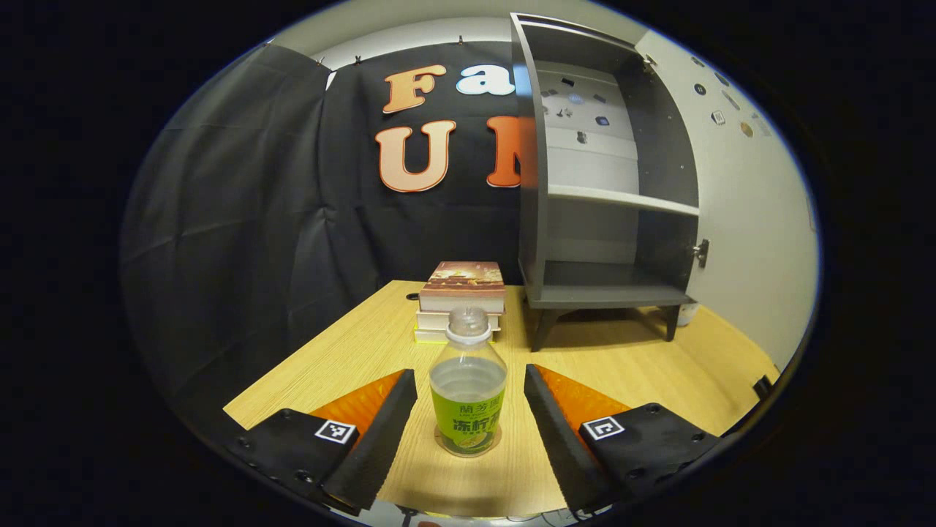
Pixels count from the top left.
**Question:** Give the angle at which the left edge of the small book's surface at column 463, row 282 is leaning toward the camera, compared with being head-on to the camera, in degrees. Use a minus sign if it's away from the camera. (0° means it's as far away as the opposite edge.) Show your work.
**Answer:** Normal (right, down, forward): (-0.01, -0.95, -0.31)
Result: -3

